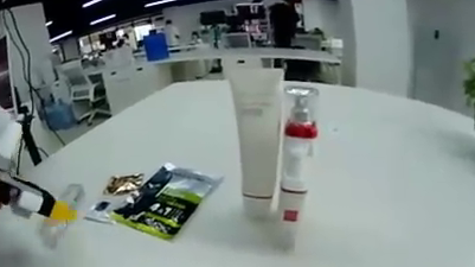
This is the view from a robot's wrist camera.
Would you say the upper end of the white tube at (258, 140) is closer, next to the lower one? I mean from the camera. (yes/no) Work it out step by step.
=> Ends: upper (253, 62); lower (257, 217)
Axis, lower to upper (right, down, forward): [-0.05, -0.95, -0.31]
Result: Yes
